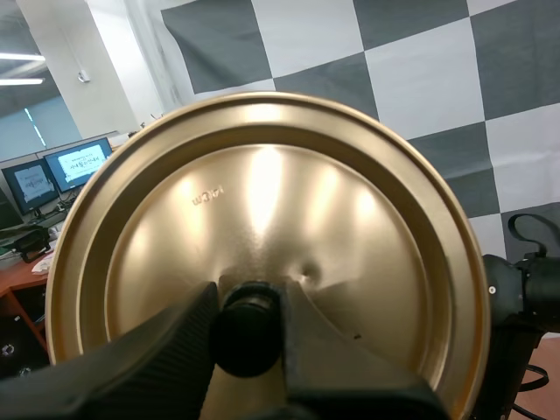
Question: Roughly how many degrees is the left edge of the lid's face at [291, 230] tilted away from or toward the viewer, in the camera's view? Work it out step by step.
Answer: Normal (right, down, forward): [-0.05, -0.05, -1.00]
Result: away by 1°

